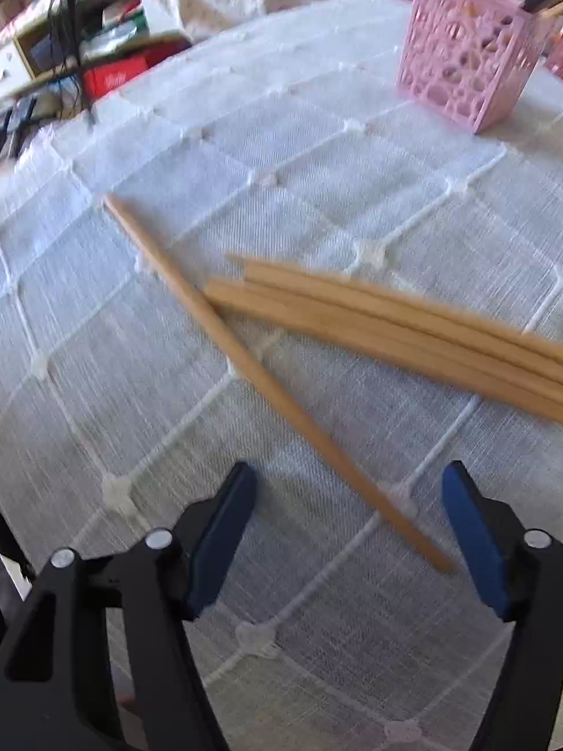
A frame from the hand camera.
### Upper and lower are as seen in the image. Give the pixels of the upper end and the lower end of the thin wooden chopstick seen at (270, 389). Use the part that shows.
(108, 194) and (451, 569)

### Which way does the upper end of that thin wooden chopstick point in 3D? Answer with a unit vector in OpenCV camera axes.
(-0.66, -0.69, 0.29)

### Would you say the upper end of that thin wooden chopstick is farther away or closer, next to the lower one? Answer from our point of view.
farther away

